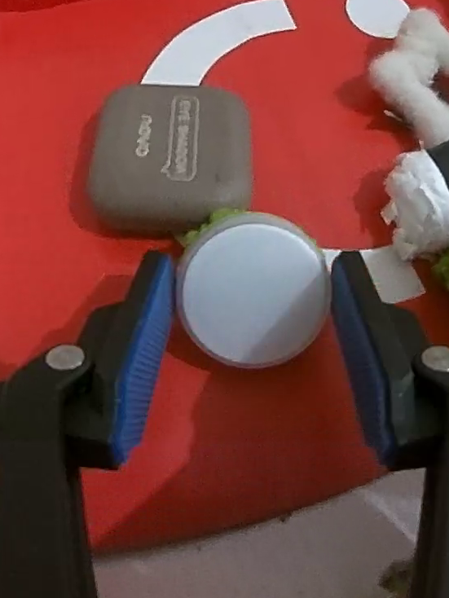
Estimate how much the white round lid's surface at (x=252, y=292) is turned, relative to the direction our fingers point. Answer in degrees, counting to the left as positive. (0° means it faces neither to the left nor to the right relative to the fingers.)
-1
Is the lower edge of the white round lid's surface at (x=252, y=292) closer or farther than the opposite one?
farther
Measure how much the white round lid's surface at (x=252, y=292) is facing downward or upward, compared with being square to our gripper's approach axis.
up by 22 degrees
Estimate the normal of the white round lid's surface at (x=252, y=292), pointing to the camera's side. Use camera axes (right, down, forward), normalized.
x=-0.02, y=0.20, z=-0.98
